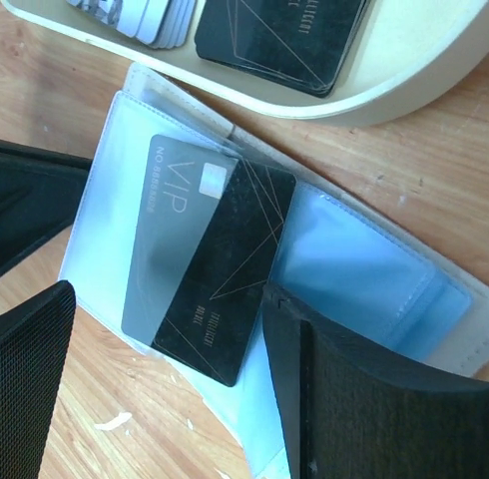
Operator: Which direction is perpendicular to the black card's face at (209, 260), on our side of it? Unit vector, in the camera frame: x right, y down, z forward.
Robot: x=-0.43, y=0.18, z=-0.88
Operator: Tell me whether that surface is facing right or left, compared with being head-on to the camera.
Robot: left
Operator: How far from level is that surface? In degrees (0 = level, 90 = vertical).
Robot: 7°
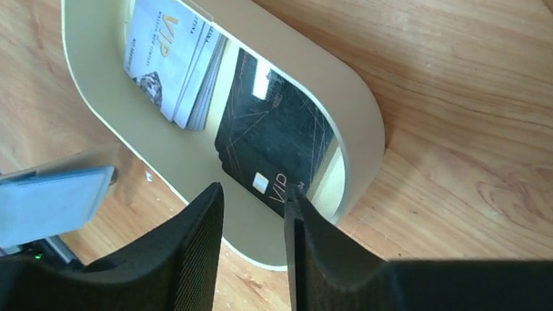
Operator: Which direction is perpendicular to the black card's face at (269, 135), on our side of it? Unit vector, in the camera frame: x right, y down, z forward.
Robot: x=-0.60, y=0.37, z=-0.71
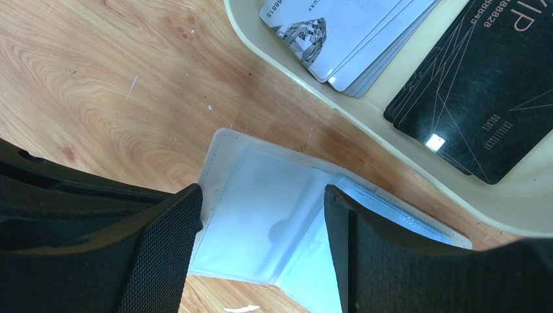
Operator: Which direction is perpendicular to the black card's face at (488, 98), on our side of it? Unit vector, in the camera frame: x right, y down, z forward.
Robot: x=-0.35, y=0.22, z=-0.91
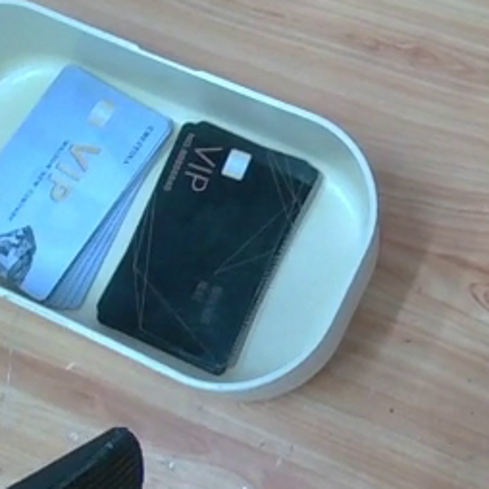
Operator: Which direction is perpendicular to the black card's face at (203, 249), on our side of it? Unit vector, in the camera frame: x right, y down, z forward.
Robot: x=-0.20, y=-0.30, z=-0.93
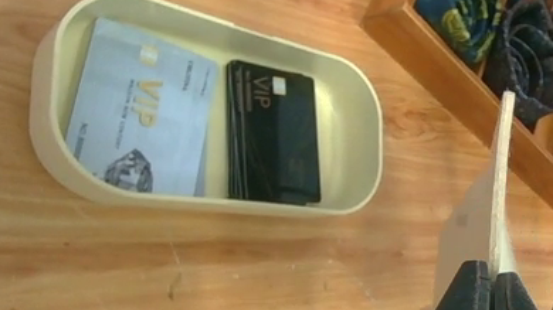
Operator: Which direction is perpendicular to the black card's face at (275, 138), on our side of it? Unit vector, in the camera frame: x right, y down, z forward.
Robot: x=0.52, y=-0.16, z=-0.84
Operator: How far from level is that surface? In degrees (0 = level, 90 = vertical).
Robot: 1°
